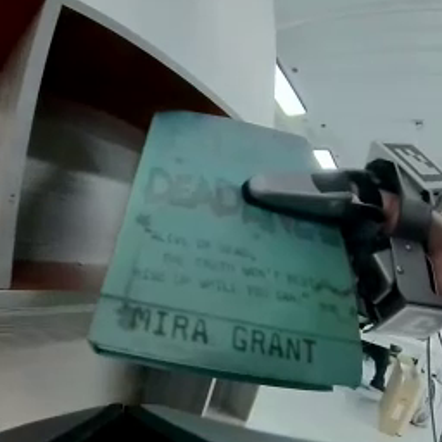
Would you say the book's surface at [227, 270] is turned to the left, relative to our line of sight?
no
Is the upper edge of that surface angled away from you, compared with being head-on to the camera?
yes
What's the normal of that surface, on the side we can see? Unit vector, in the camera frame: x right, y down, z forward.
(0.27, -0.64, -0.72)
